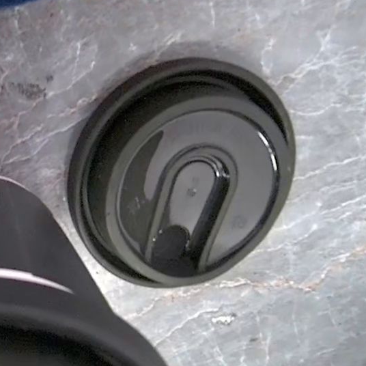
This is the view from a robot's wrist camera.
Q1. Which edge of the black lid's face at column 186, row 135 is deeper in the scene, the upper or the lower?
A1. Lower

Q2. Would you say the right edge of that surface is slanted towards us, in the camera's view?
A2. No

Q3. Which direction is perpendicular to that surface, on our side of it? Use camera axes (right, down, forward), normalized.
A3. [0.39, 0.31, -0.87]

